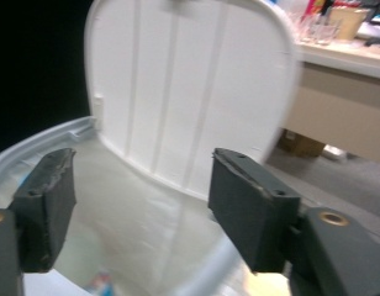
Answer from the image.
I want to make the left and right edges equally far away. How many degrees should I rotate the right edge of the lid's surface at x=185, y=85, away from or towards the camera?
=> Turn it away from the camera by 31°.
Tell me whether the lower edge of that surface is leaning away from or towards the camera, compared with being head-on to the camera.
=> Away from the camera.
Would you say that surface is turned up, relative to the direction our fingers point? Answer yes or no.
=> No.
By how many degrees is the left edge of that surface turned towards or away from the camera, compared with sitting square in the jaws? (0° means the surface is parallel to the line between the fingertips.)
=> Away from the camera by 43°.
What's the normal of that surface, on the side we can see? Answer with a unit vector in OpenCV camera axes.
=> x=-0.50, y=0.41, z=-0.76
